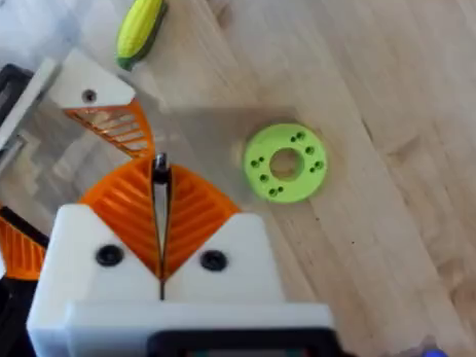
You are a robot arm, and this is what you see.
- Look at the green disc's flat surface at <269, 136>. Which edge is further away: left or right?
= Right.
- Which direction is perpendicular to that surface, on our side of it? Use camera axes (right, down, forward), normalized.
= [0.16, 0.17, -0.97]
